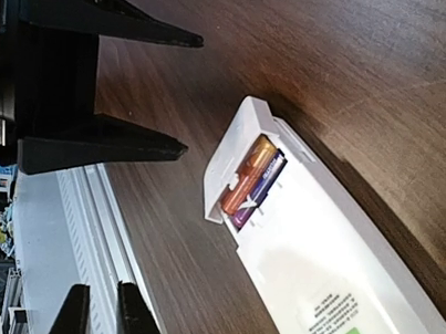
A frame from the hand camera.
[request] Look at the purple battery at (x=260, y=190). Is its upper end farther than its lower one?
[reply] No
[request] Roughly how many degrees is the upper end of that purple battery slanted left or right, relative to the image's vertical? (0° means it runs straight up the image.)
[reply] Right by 34 deg
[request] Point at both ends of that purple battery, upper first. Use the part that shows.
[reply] (x=284, y=153) and (x=235, y=226)
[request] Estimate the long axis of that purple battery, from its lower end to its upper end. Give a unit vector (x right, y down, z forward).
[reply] (0.42, -0.74, -0.52)
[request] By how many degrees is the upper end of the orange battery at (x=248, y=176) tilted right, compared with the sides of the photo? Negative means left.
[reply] 31
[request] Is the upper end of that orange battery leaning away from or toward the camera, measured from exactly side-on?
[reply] Toward
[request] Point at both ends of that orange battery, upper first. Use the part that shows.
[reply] (x=270, y=139) and (x=225, y=212)
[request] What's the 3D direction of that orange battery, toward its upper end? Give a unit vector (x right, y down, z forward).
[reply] (0.42, -0.75, -0.51)
